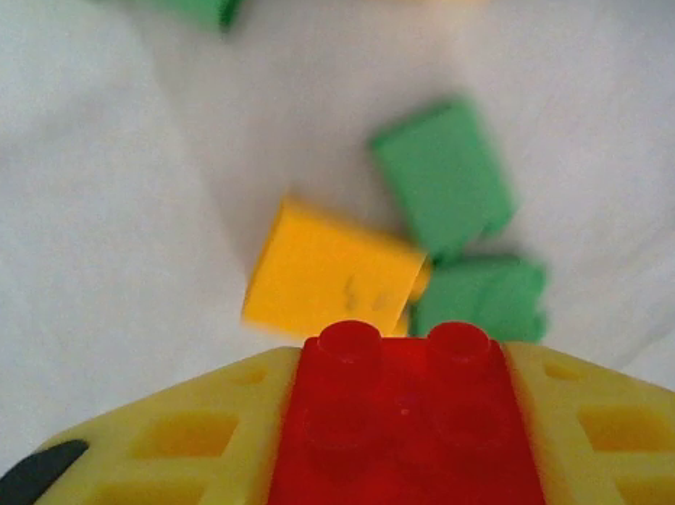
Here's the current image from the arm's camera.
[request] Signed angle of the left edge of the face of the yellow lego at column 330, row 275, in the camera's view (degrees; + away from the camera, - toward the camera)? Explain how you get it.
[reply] Normal (right, down, forward): (0.08, 0.27, -0.96)
Result: -5
